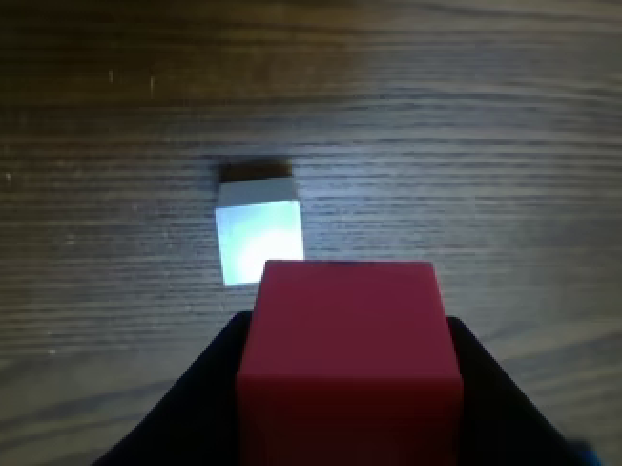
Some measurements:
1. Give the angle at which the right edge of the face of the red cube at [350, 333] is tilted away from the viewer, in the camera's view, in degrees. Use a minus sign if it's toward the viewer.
4
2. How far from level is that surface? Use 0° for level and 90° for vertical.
80 degrees.
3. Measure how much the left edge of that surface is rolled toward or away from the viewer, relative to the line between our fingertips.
0 degrees.
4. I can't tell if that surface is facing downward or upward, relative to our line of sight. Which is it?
Upward.
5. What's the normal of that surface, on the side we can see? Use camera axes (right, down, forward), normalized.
(0.01, -0.87, -0.50)
